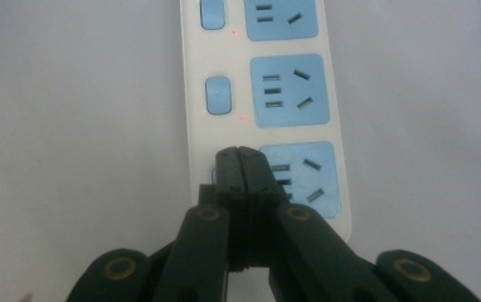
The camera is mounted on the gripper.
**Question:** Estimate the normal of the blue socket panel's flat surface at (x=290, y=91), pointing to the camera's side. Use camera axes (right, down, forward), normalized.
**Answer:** x=0.07, y=-0.13, z=-0.99

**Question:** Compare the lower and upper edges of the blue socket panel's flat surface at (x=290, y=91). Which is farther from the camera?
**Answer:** The upper edge

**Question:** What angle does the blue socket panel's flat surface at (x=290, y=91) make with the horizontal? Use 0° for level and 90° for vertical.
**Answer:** 2°

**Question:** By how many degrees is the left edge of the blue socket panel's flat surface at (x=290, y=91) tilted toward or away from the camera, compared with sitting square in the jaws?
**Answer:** 2° away from the camera

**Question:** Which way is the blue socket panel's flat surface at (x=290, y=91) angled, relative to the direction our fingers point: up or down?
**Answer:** Up

